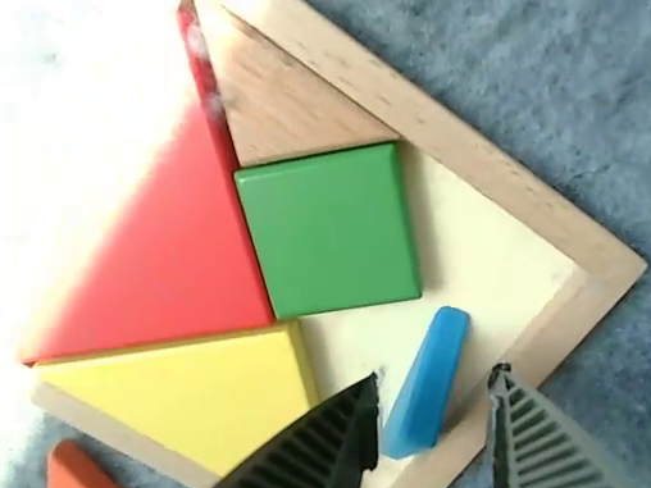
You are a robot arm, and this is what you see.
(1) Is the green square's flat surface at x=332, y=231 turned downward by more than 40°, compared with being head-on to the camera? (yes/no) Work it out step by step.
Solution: Normal (right, down, forward): (-0.18, 0.31, -0.93)
Result: No.
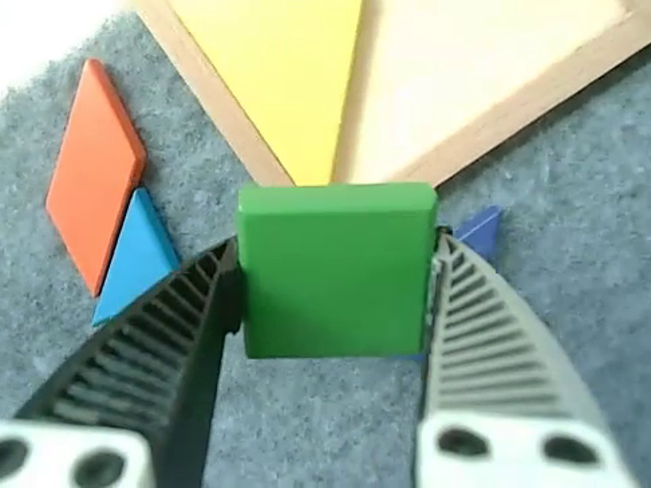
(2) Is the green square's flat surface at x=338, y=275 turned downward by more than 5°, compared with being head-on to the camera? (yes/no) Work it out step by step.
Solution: Normal (right, down, forward): (-0.01, 0.38, -0.92)
Result: Yes.
